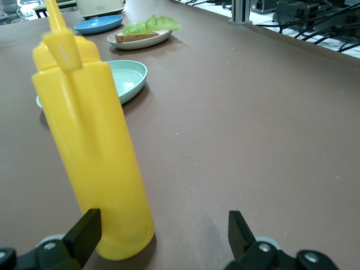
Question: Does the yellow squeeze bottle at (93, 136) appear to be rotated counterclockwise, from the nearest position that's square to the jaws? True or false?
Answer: True

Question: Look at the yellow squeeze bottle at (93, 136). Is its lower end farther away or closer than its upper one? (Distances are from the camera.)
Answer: Farther away

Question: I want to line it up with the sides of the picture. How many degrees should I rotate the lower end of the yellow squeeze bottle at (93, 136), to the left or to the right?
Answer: Turn it to the left by 20°

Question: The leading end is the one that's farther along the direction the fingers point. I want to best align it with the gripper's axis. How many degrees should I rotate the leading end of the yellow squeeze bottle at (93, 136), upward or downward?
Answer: Turn it upward by 75°

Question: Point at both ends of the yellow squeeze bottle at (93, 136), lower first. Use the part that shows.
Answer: (137, 252) and (43, 0)

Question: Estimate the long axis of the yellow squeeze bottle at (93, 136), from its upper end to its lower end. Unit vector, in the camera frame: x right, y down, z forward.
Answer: (0.19, 0.91, 0.36)

